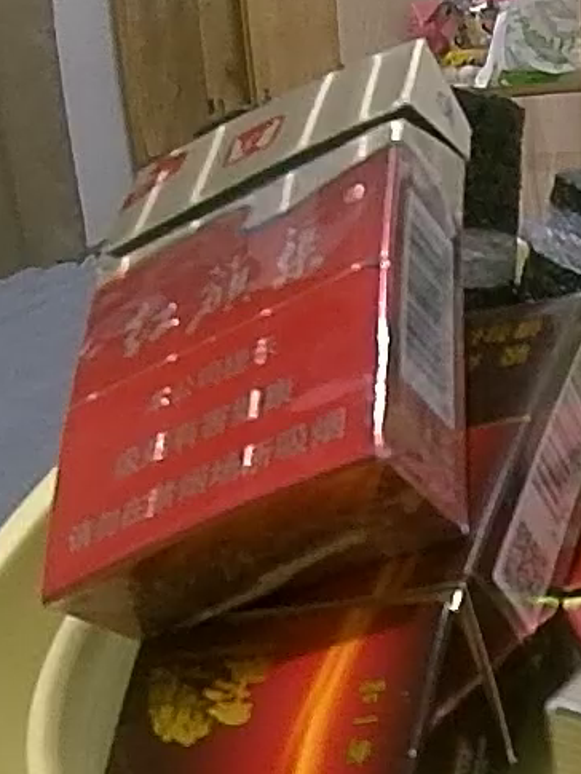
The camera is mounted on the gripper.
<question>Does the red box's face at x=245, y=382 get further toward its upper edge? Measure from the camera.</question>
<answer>yep</answer>
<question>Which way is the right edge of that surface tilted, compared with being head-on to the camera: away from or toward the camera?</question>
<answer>toward</answer>
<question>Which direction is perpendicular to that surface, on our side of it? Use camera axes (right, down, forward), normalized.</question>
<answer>[-0.54, -0.52, -0.67]</answer>
